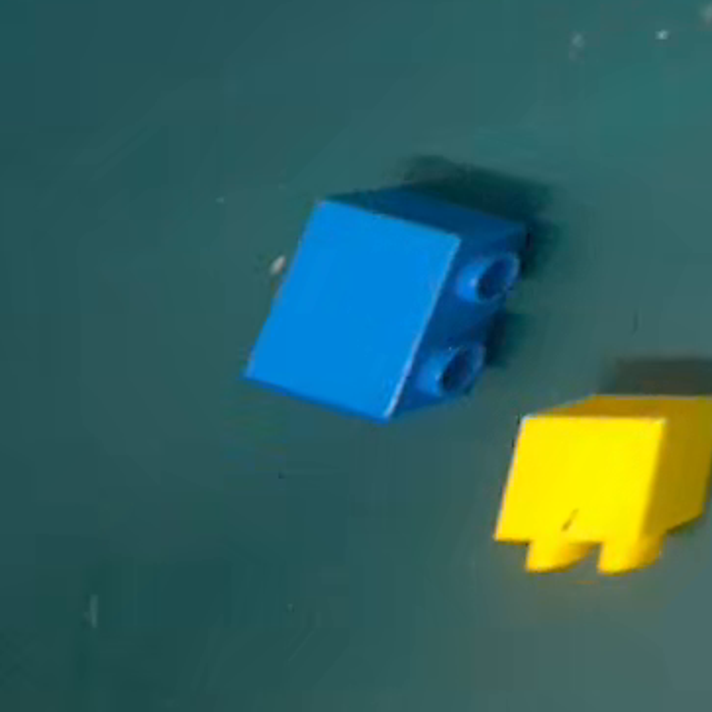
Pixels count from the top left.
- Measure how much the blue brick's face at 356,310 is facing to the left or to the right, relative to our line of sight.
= 47 degrees left
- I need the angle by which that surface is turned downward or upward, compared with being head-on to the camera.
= 1 degree up
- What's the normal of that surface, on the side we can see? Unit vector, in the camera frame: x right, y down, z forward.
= [-0.73, 0.01, -0.68]
